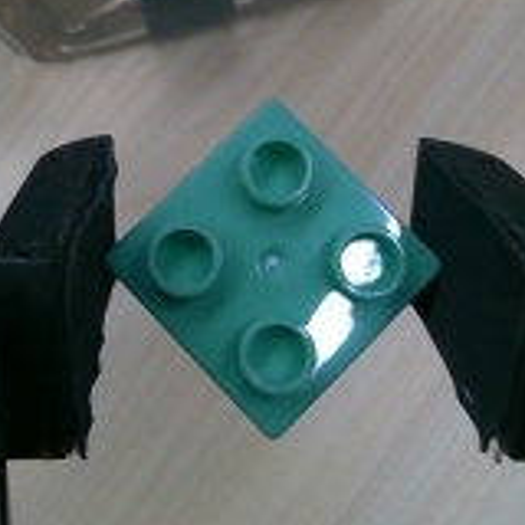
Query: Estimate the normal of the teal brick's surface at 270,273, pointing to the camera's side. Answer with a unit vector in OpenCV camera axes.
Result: [0.06, -0.05, -1.00]
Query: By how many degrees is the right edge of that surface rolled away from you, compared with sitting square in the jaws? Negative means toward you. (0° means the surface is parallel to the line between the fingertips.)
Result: -1
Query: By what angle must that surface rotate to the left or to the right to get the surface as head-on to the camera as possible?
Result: turn it to the left by 4°
